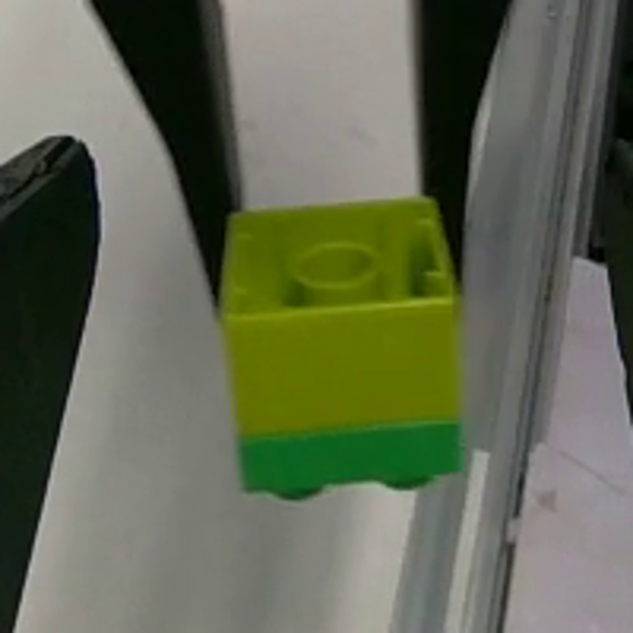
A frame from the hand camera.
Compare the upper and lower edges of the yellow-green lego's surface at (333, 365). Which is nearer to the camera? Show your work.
Normal (right, down, forward): [0.03, 0.52, -0.85]
Result: The upper edge

